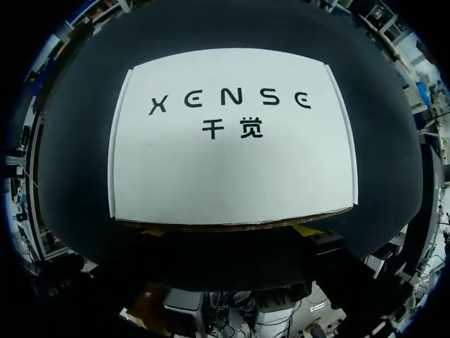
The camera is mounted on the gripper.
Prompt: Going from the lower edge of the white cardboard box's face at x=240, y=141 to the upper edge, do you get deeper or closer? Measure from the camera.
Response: Deeper.

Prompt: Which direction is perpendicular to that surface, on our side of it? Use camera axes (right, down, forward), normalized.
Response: [0.01, -0.12, -0.99]

